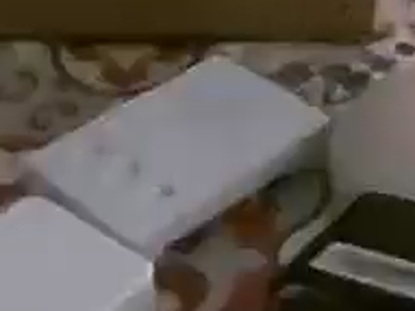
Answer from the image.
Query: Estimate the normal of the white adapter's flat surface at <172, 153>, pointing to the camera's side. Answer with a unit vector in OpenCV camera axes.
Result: x=-0.03, y=-0.77, z=-0.64
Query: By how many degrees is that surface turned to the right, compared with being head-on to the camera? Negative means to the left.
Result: -4
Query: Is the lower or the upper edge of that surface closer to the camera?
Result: The lower edge.
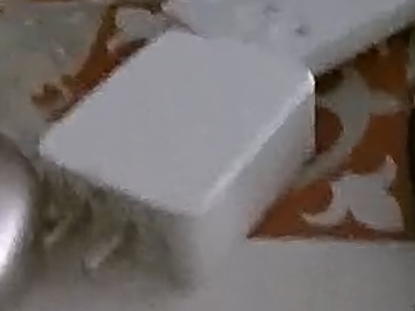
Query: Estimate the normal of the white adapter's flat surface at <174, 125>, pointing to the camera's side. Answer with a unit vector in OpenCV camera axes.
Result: x=-0.09, y=-0.73, z=-0.68
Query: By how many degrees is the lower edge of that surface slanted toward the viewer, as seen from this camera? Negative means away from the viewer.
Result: 49
